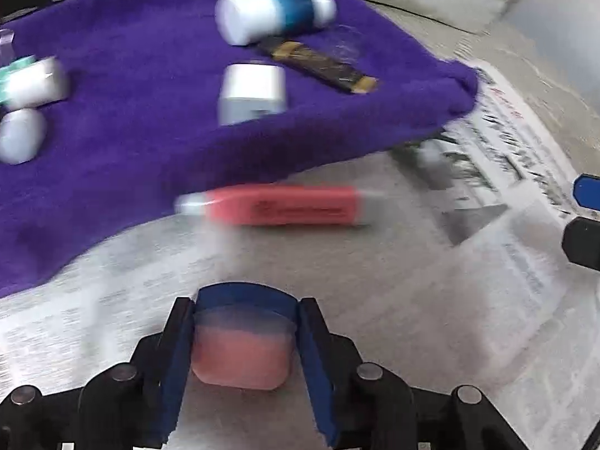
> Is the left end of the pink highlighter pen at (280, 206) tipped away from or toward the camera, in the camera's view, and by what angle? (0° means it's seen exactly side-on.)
8° toward the camera
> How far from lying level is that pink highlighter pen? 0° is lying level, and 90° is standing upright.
1°
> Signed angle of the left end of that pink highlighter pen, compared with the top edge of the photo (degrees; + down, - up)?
-1
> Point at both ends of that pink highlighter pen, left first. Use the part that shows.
(176, 204) and (383, 208)
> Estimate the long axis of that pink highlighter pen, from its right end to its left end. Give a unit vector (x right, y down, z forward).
x=-0.98, y=-0.01, z=-0.18
